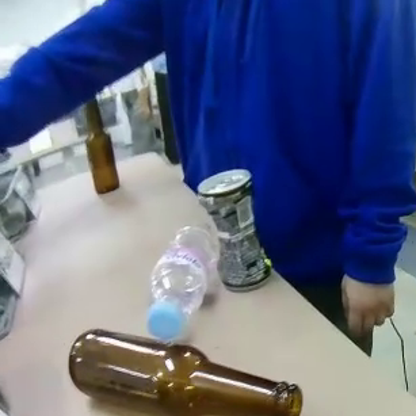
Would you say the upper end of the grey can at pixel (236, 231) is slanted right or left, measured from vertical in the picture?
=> left
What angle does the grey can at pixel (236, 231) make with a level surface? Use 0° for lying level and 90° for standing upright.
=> 85°
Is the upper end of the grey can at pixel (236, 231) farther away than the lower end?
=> no
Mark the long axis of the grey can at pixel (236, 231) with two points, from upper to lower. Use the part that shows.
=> (225, 171) and (249, 290)
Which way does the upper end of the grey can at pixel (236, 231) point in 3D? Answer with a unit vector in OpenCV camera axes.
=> x=-0.22, y=-0.89, z=-0.40
